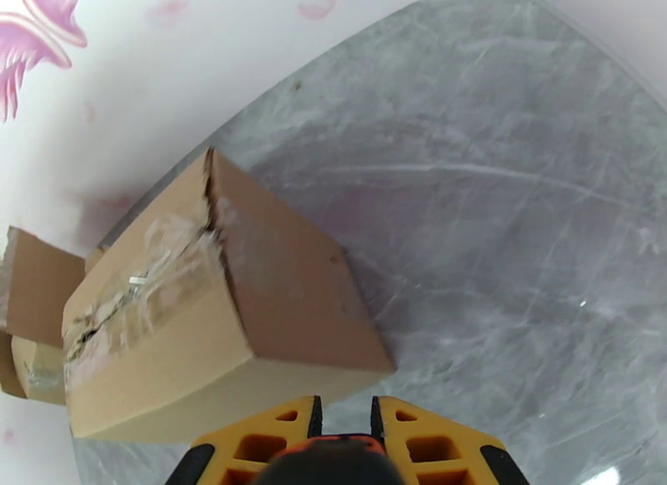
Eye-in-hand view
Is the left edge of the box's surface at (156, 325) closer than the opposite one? no
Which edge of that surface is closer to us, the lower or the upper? lower
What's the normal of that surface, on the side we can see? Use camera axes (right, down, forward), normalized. (-0.47, -0.31, -0.83)
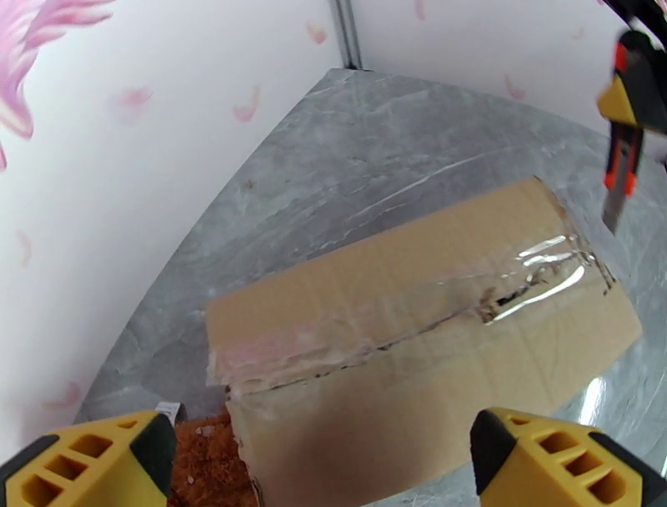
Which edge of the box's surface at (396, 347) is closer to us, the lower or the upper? lower
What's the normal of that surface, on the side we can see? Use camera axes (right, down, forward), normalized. (-0.15, -0.53, -0.83)
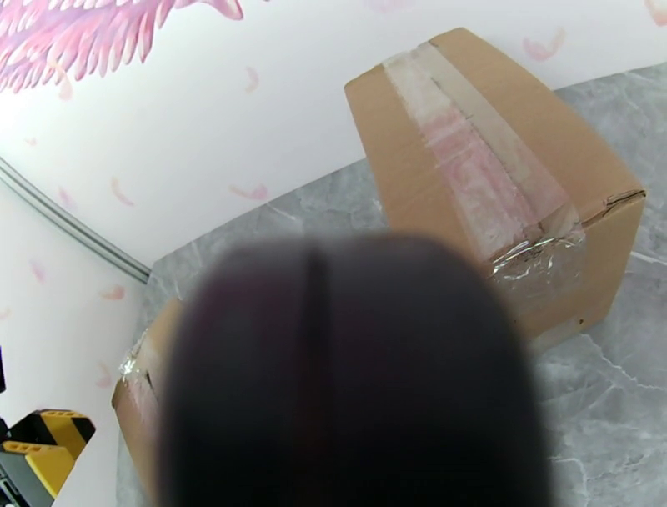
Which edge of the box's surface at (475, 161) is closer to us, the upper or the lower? lower
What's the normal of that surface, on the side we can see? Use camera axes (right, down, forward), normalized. (-0.54, -0.49, -0.68)
